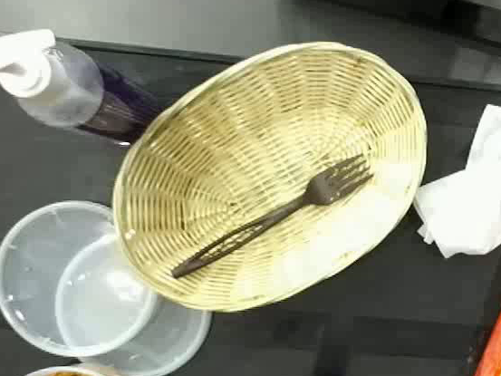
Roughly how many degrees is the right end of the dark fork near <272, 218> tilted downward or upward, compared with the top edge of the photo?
29 degrees upward

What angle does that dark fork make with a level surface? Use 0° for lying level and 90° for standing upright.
12 degrees

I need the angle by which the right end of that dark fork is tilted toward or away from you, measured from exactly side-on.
5 degrees away from me

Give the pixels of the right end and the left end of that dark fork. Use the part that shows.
<367, 165> and <171, 274>

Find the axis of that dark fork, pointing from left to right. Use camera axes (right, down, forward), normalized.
[0.87, -0.49, 0.08]

